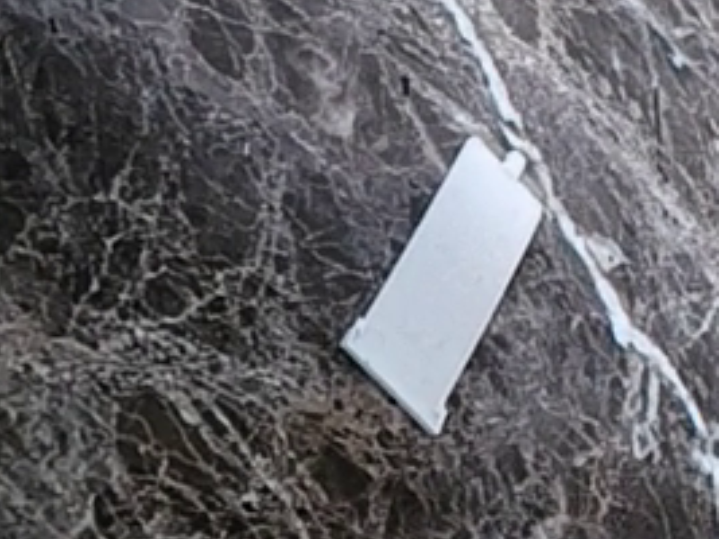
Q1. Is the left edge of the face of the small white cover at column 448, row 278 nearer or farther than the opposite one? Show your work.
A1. Normal (right, down, forward): (0.48, -0.25, -0.84)
Result: nearer

